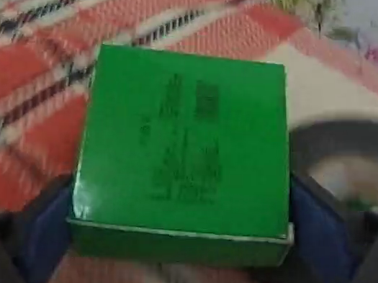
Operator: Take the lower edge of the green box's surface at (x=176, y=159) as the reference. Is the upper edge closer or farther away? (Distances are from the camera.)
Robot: Farther away.
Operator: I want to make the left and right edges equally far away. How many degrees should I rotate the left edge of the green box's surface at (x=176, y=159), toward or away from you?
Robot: Turn it 3 deg away from me.
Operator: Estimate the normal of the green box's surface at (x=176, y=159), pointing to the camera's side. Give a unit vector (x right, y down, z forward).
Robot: x=0.07, y=-0.53, z=-0.84
